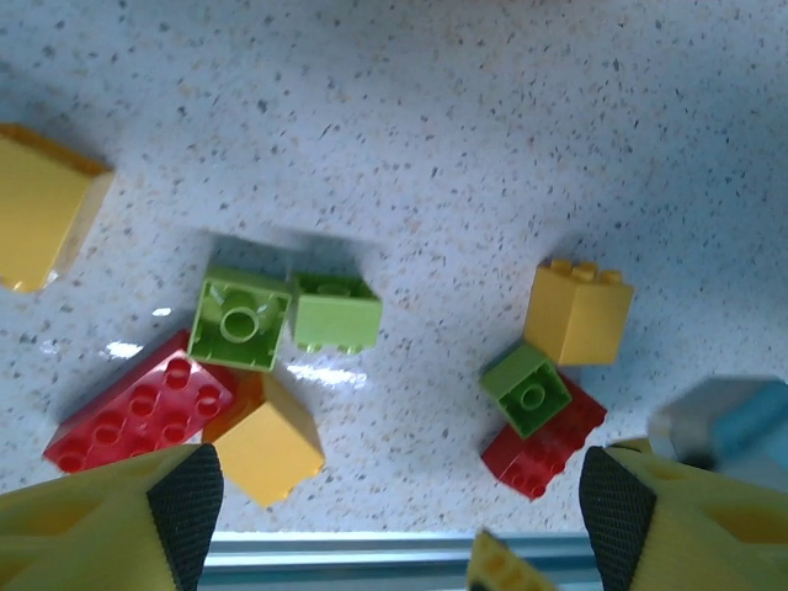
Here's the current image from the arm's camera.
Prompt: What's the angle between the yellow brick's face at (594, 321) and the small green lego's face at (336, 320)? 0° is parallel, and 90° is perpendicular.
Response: 3°

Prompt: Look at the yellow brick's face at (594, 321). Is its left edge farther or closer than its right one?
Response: closer

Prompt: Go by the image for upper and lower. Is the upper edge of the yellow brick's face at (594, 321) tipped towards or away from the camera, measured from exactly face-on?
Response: towards

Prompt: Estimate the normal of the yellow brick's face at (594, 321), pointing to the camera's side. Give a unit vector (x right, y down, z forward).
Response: x=0.28, y=0.30, z=-0.91

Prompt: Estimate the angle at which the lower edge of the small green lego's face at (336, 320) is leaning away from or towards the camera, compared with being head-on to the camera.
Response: away by 23°

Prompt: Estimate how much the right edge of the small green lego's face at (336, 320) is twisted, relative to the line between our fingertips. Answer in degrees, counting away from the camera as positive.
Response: 17

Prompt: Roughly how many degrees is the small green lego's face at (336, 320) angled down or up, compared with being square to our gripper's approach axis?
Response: up by 6°

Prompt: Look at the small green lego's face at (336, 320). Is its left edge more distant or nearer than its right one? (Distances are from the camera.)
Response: nearer

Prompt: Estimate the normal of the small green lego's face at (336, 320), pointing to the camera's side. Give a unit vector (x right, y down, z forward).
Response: x=0.28, y=0.34, z=-0.90

